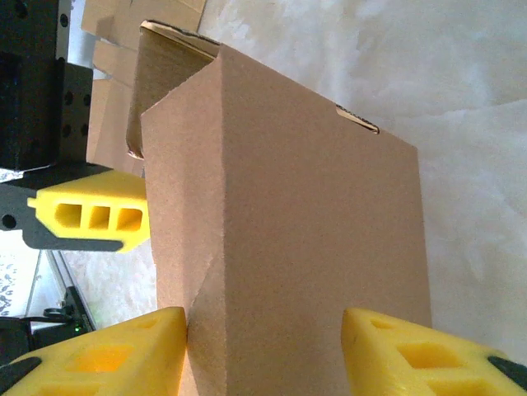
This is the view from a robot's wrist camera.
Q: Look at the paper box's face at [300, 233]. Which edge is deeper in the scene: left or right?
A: right
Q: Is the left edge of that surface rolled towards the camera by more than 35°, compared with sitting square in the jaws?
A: yes
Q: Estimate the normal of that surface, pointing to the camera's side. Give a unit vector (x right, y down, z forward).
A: [0.72, -0.10, -0.69]
